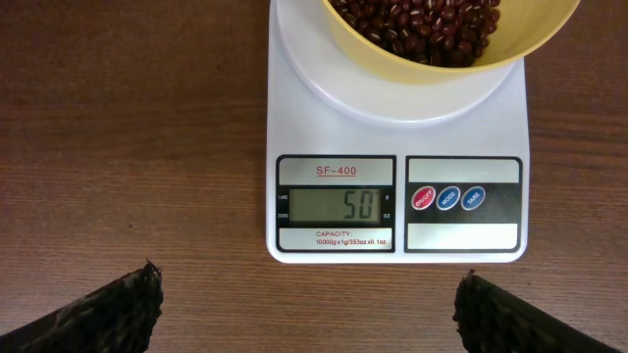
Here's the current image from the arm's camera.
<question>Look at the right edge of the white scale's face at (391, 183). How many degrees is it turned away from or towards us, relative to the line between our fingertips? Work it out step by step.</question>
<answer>Normal (right, down, forward): [0.02, 0.00, -1.00]
Line between the fingertips: [1.00, 0.01, 0.00]
Result: away by 1°</answer>
